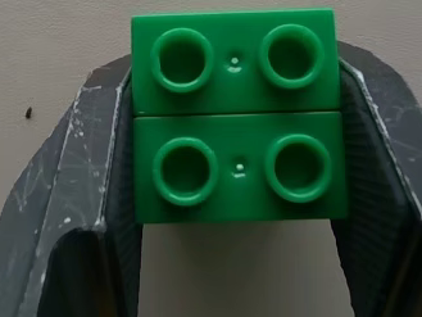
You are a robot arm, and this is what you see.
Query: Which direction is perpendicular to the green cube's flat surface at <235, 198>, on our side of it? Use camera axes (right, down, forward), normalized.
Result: x=0.02, y=0.05, z=-1.00
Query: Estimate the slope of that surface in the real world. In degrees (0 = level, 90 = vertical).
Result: 2°.
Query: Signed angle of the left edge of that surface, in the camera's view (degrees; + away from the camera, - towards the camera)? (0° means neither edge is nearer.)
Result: -4
